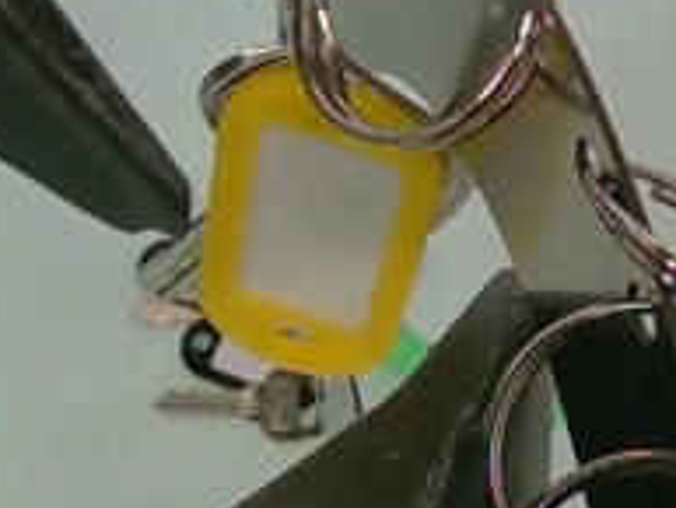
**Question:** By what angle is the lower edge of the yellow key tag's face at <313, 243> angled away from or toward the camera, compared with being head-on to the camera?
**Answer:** 50 degrees away from the camera.

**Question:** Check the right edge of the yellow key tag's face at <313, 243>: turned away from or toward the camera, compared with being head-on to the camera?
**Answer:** Toward the camera.

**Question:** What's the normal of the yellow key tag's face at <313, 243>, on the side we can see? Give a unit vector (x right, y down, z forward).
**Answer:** x=-0.28, y=0.74, z=-0.61

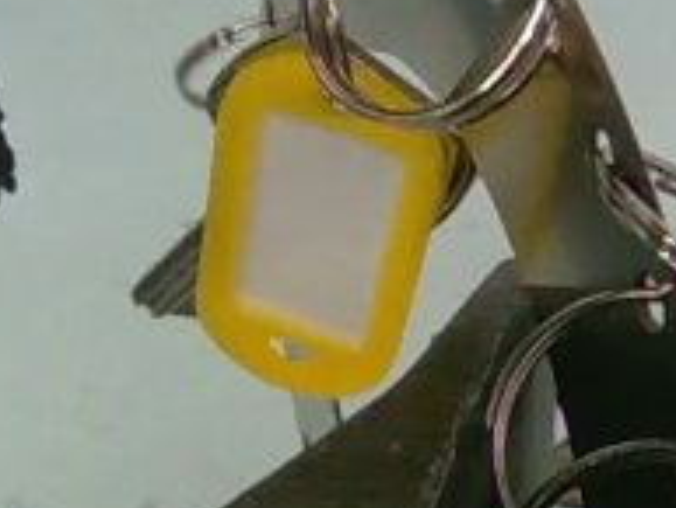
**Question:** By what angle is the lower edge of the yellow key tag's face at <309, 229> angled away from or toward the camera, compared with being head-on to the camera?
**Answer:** 38 degrees away from the camera.

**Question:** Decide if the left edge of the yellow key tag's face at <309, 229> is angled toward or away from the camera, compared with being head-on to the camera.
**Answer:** Away from the camera.

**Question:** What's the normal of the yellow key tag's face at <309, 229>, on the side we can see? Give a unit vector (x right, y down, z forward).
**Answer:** x=-0.31, y=0.59, z=-0.75

